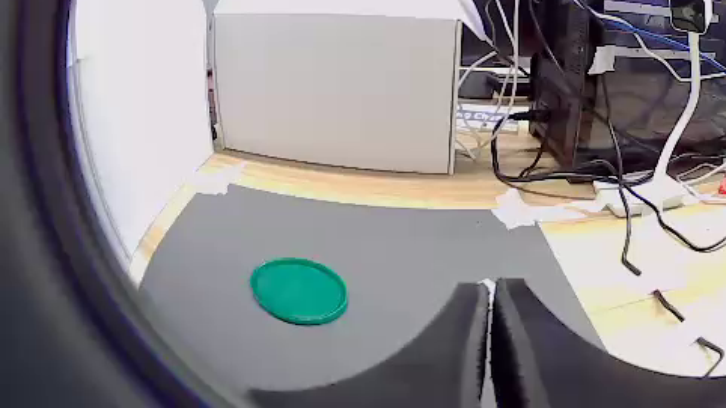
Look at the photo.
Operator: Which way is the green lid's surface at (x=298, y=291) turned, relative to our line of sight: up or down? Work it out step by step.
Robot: Normal (right, down, forward): x=-0.04, y=-0.87, z=-0.49
Result: up
